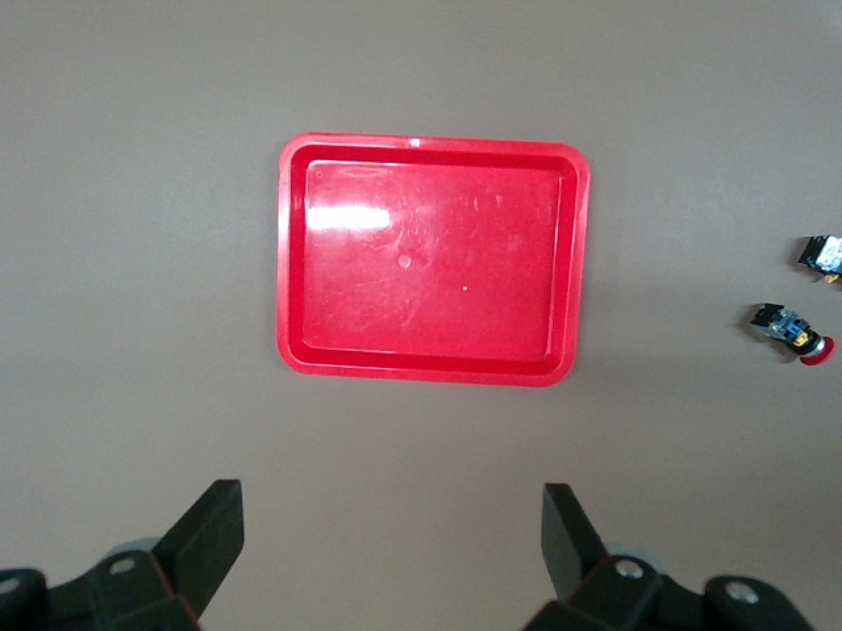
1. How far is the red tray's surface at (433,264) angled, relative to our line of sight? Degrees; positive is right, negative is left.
-1
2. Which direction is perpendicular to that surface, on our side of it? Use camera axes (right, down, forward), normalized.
x=-0.03, y=0.13, z=-0.99
